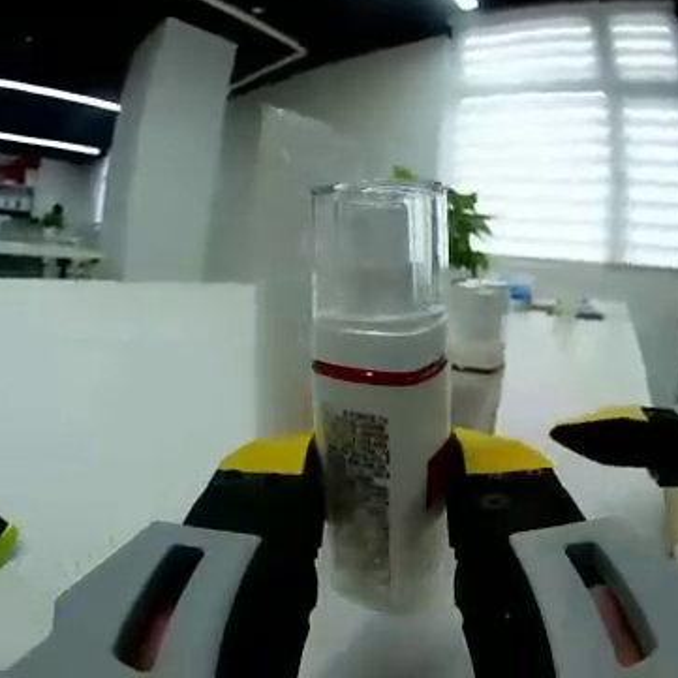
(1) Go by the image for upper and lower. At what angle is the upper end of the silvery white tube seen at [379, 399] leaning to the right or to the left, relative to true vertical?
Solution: To the left by 5 deg.
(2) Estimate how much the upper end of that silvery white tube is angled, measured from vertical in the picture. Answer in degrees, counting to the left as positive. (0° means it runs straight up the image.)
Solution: 0
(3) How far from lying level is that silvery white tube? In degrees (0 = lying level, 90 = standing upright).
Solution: 85 deg.
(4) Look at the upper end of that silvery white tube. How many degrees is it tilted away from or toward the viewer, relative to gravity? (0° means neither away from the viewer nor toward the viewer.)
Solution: Toward the viewer by 1 deg.
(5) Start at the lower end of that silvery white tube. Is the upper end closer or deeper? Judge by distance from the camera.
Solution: Closer.
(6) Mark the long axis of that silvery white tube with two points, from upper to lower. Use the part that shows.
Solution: [378, 181] and [379, 611]
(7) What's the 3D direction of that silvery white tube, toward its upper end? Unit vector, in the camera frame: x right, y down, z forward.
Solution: [-0.02, -0.97, -0.23]
